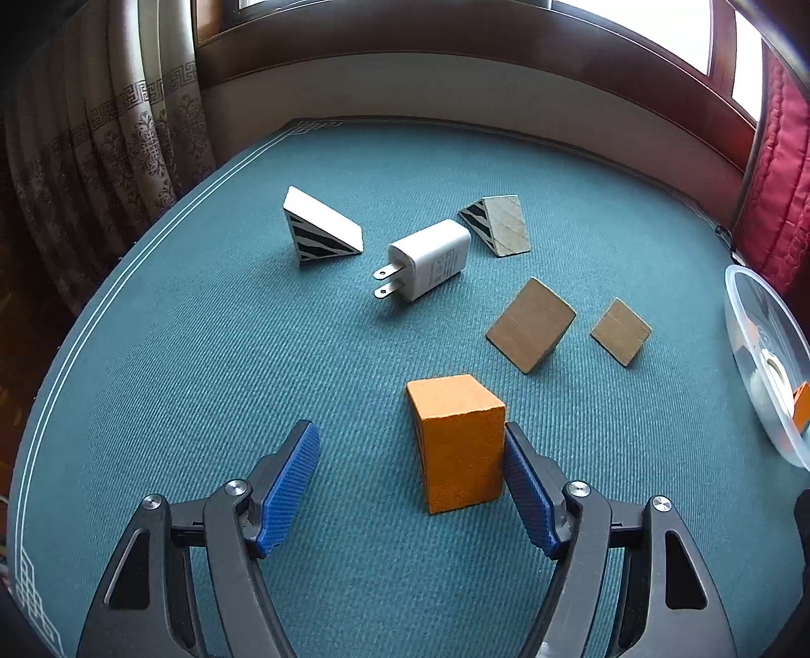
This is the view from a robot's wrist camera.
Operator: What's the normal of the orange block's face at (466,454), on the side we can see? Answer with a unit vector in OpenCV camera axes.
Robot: (0.13, 0.14, -0.98)
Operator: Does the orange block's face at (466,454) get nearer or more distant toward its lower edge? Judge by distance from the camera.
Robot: more distant
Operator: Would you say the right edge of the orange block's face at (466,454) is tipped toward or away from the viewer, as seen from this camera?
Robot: away from the viewer
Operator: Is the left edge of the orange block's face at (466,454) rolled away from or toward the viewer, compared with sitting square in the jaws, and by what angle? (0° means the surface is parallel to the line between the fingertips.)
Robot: 7 degrees toward the viewer
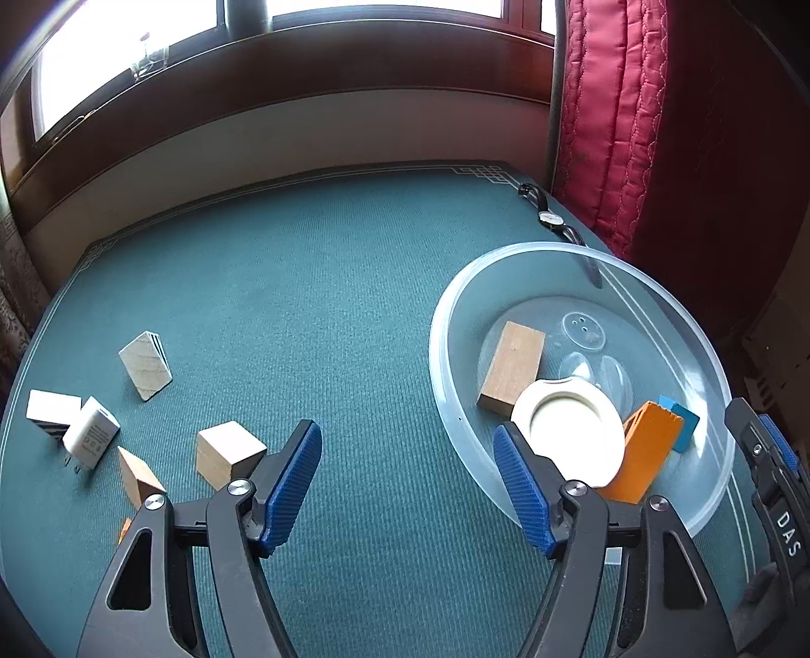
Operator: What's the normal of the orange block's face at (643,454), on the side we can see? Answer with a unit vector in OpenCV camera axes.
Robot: (-0.23, -0.01, -0.97)
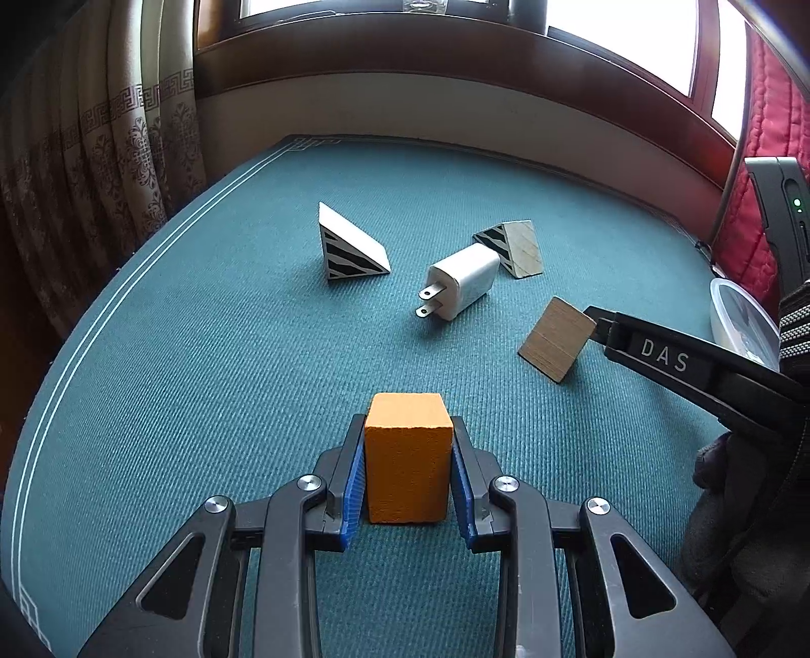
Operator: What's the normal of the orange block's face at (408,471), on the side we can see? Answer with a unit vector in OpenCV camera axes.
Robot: (0.02, 0.07, -1.00)
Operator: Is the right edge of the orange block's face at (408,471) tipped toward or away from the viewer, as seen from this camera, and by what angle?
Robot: 2 degrees away from the viewer
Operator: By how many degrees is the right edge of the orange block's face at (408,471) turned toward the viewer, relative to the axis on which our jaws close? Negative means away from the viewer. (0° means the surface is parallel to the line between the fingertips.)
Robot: -1
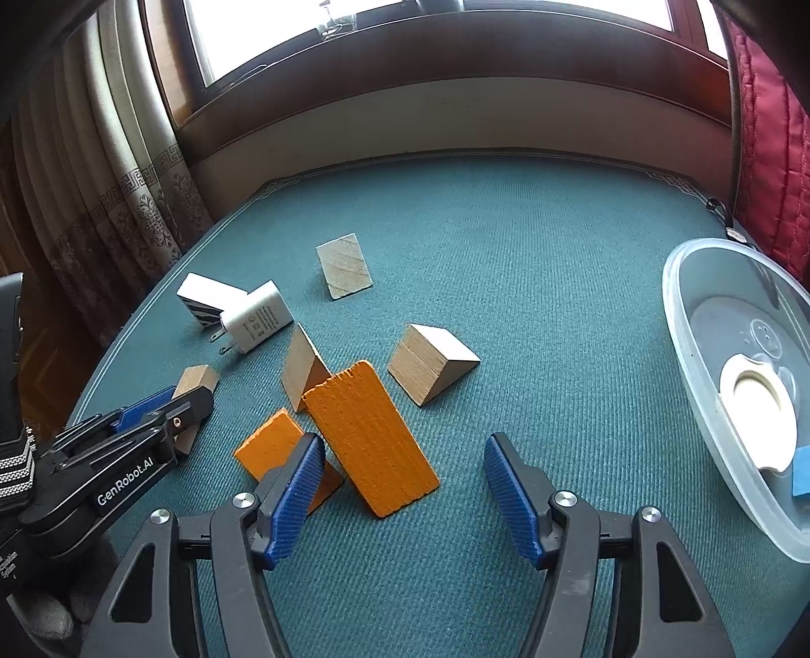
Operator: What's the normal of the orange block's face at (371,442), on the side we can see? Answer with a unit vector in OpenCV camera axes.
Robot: (0.25, -0.15, -0.96)
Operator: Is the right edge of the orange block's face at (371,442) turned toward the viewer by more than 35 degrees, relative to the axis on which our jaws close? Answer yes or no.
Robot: no
